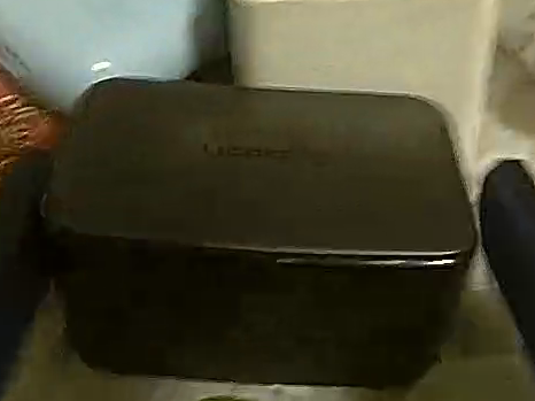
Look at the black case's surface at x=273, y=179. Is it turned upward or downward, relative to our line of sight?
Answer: upward
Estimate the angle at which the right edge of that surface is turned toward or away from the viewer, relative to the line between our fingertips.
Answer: 2° away from the viewer
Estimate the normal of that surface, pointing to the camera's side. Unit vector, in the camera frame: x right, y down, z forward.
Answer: x=0.03, y=-0.65, z=-0.76
